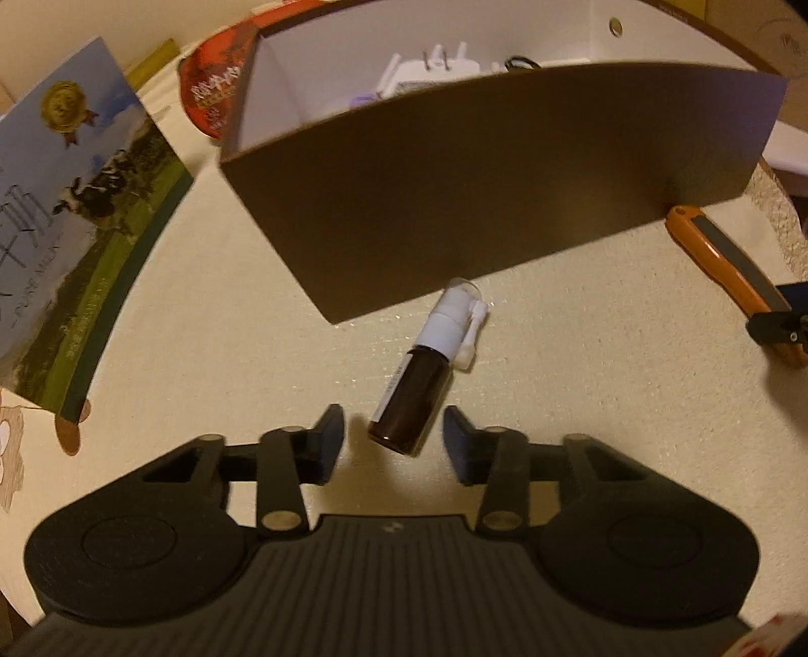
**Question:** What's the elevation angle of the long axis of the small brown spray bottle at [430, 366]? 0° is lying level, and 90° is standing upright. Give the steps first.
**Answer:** Ends: upper [474, 284]; lower [383, 446]
Axis, lower to upper (right, down, forward): [0.49, -0.79, 0.38]
Up: [-0.19, -0.45, -0.87]
Result: 4 deg

